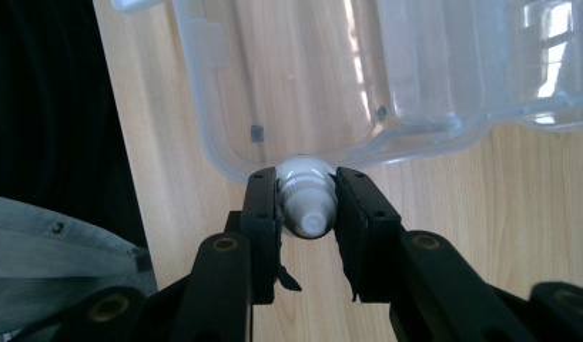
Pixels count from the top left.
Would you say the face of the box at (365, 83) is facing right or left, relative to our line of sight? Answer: Right.
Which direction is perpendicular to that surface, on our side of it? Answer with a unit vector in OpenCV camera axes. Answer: [0.13, 0.09, -0.99]
